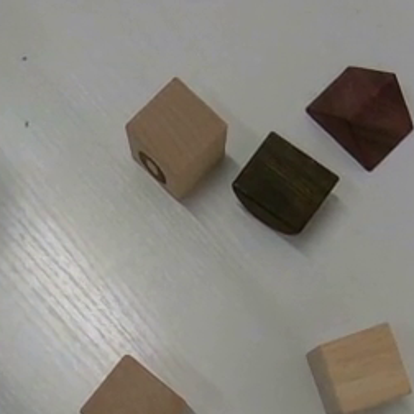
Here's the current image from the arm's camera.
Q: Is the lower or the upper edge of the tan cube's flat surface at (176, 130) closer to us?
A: Lower.
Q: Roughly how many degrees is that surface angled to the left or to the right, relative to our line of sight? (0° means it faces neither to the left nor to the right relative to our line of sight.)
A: Left by 4 deg.
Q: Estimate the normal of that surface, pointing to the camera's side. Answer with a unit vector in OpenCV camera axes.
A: (-0.02, -0.28, -0.96)
